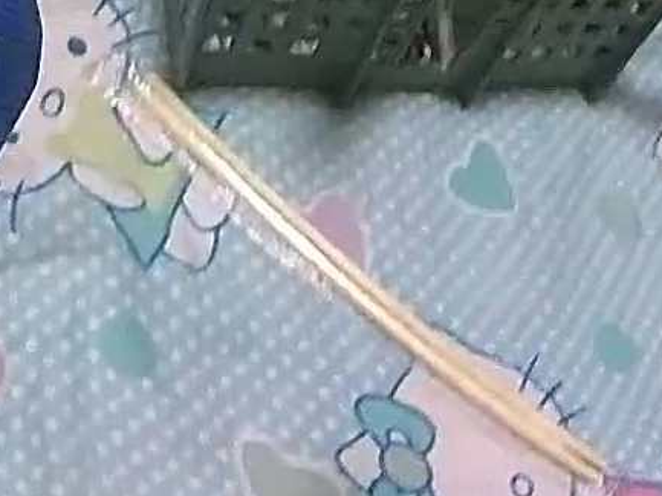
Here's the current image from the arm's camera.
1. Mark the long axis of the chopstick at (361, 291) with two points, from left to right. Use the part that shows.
(139, 78) and (603, 478)
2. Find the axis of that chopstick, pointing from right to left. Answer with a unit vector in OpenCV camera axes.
[-0.72, -0.69, 0.04]
